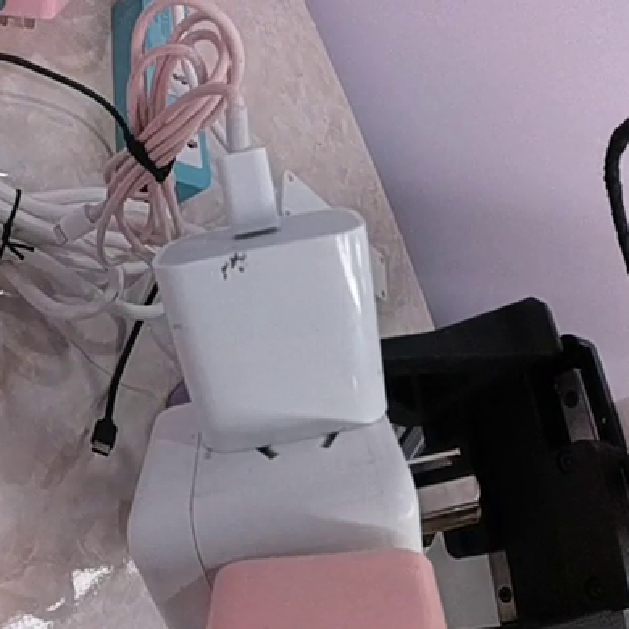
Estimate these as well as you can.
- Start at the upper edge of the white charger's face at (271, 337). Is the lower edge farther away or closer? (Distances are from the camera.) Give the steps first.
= Normal (right, down, forward): (0.05, 0.30, -0.95)
Result: Farther away
